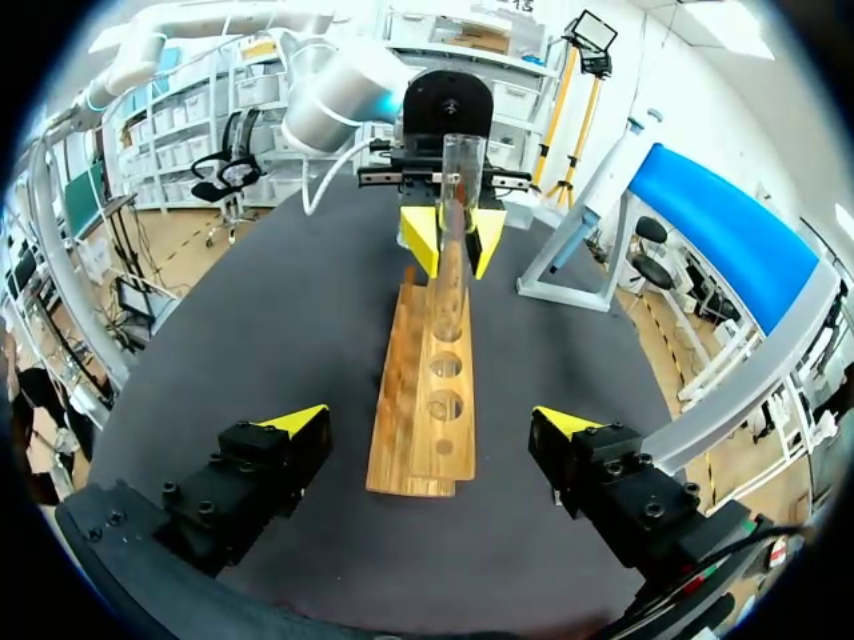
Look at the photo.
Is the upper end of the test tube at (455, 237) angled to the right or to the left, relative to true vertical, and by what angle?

Left by 7°.

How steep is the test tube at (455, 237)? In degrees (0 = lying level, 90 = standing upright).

82°.

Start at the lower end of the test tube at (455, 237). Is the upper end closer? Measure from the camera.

Yes.

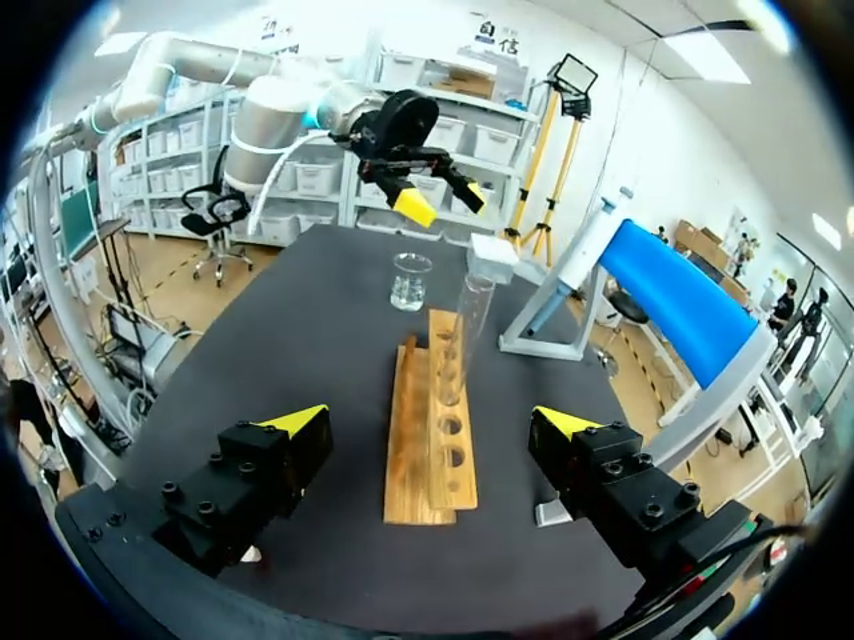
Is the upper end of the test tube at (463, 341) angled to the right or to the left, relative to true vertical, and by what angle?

Left by 3°.

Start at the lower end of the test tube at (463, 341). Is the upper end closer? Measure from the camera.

Yes.

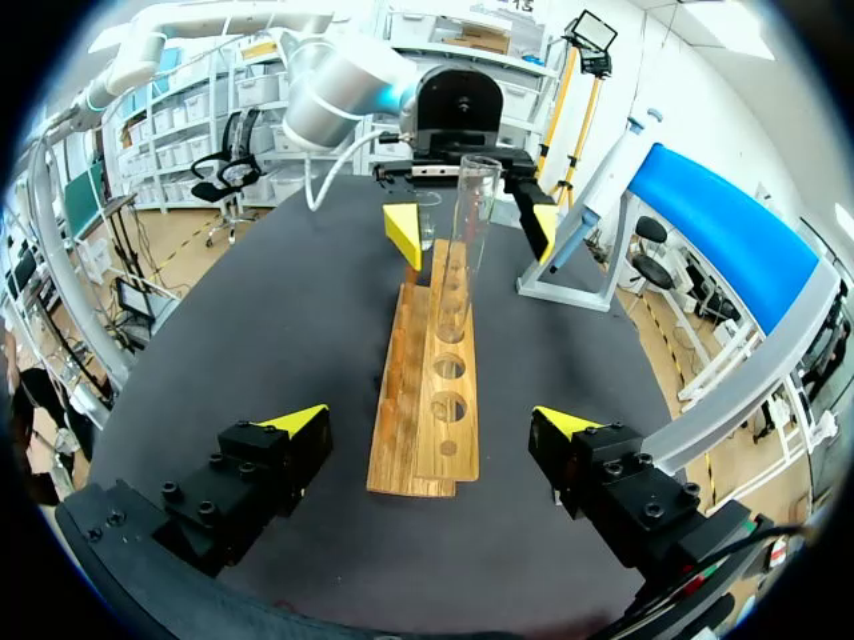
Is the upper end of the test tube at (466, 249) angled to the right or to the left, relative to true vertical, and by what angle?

Left by 1°.

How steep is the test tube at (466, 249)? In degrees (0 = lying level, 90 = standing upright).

88°.

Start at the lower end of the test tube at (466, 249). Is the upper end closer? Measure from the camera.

Yes.

